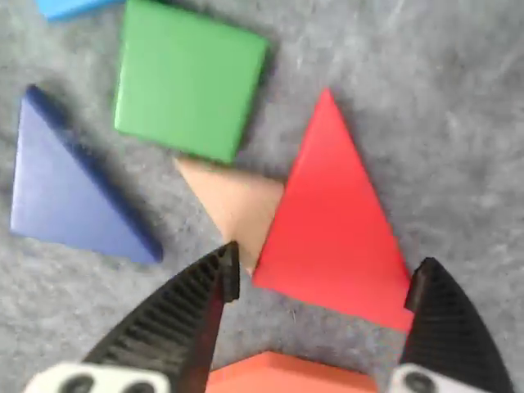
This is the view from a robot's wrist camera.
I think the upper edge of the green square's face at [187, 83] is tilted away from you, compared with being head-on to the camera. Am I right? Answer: no
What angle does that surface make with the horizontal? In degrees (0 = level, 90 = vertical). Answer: 1 degree
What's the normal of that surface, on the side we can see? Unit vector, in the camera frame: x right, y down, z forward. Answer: x=-0.03, y=0.44, z=-0.90
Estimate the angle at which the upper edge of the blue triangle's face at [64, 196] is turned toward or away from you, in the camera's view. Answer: 28 degrees toward
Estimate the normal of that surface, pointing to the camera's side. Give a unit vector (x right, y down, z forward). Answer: x=0.00, y=0.43, z=-0.90
